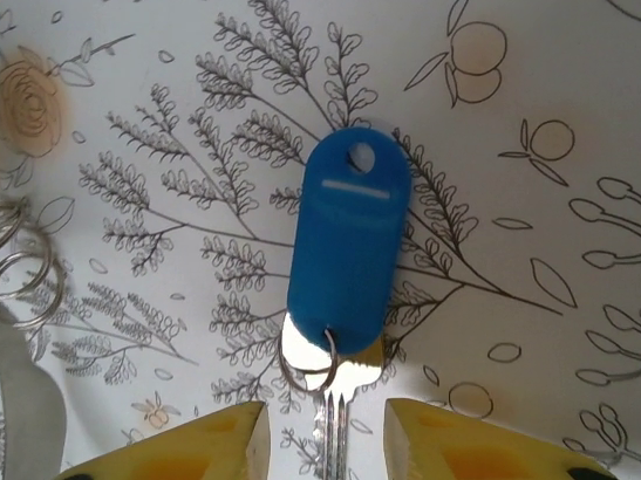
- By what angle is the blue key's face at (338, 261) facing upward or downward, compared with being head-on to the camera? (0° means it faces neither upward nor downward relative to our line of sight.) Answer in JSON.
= {"direction": "down", "degrees": 14}
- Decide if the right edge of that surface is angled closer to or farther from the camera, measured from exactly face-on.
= Closer
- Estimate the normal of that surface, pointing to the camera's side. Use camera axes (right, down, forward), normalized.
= x=-0.36, y=0.19, z=-0.91
